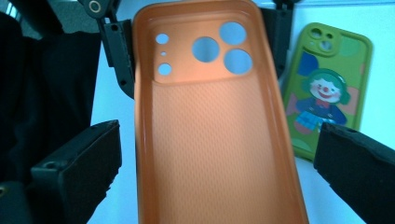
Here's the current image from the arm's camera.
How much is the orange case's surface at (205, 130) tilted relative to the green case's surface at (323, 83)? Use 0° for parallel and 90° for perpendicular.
5 degrees
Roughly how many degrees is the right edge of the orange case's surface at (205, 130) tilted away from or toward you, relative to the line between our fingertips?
0 degrees
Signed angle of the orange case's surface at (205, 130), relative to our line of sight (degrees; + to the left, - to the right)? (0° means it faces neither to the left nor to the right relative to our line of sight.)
-3
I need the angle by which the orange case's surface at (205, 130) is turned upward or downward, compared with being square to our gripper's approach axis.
Up by 32 degrees
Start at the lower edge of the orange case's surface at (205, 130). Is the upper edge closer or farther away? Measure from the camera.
Farther away
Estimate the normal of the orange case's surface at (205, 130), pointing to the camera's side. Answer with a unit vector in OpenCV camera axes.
x=0.01, y=-0.24, z=-0.97
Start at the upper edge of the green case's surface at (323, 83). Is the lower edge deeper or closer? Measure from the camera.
Closer
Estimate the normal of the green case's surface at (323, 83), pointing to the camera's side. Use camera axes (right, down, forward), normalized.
x=-0.01, y=-0.32, z=-0.95
